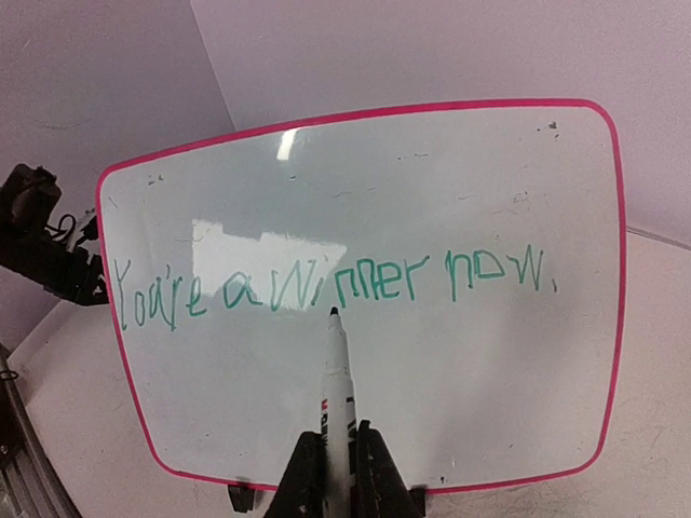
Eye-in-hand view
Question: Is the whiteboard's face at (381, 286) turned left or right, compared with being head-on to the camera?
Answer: left

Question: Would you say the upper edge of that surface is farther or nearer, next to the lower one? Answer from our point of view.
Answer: nearer

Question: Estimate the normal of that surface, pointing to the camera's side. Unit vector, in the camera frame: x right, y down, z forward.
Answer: x=-0.23, y=0.18, z=-0.96

